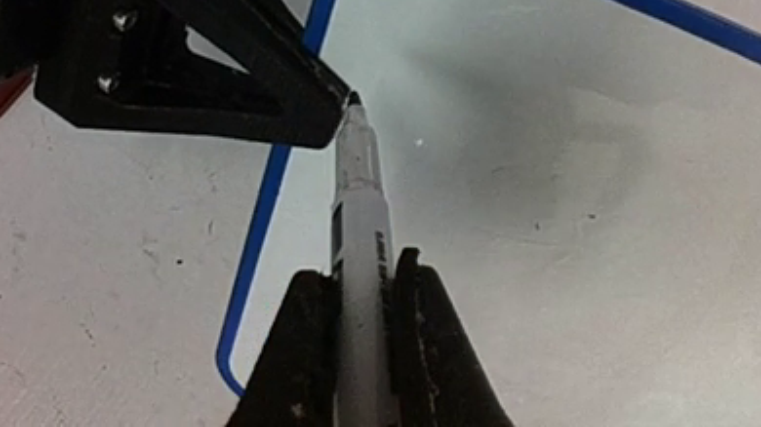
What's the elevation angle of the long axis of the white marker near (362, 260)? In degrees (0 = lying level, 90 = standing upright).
32 degrees
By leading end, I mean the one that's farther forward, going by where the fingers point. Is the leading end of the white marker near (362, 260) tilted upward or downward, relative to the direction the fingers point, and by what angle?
9 degrees down
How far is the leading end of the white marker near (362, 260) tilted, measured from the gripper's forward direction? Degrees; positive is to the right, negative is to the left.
-1
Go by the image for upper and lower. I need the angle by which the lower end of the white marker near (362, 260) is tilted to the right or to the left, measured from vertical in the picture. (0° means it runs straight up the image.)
1 degree right
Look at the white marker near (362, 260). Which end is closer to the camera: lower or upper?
Lower
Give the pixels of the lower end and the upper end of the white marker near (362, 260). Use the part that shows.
(366, 426) and (358, 94)
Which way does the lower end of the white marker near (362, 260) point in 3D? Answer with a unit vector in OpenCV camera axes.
(0.04, 0.63, -0.78)
